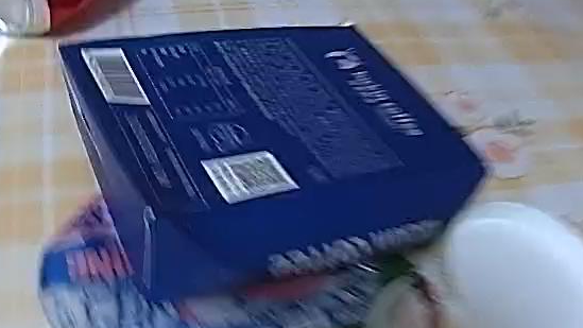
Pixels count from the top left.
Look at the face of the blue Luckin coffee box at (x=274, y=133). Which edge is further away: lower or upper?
Upper.
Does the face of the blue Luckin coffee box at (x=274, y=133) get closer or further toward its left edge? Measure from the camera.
Closer.
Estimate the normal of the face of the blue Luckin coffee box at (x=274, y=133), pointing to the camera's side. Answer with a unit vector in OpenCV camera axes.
x=0.24, y=-0.73, z=-0.64
